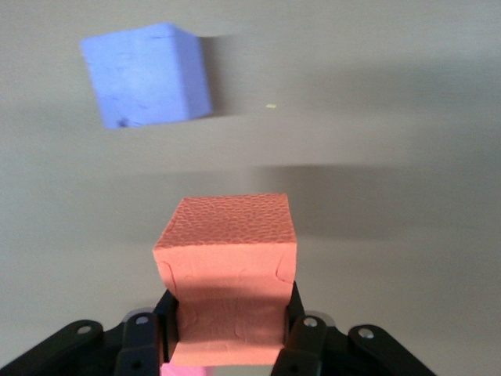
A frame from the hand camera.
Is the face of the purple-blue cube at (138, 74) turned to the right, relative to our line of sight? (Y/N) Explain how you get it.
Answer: Normal (right, down, forward): x=-0.14, y=0.32, z=-0.94
Result: N
